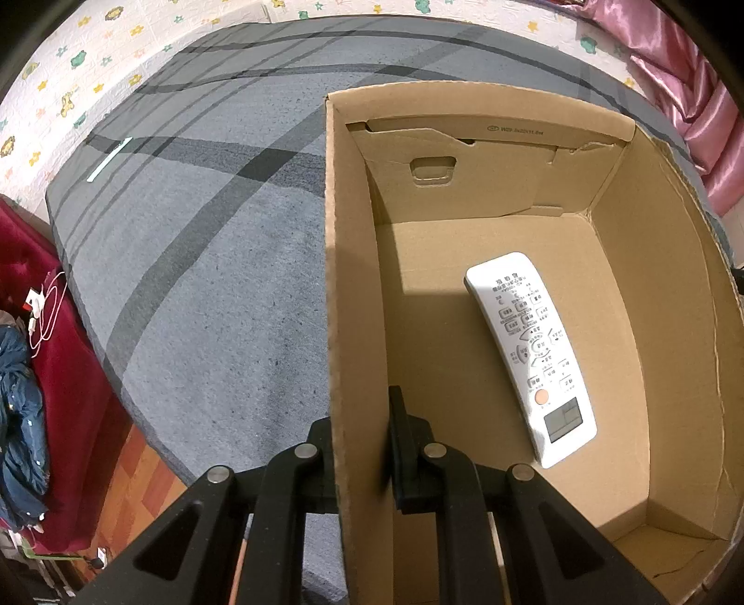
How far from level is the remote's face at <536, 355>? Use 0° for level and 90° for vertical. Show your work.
Normal (right, down, forward): (-0.10, -0.31, -0.95)
Up: (-0.08, -0.42, -0.90)
Result: 7°.
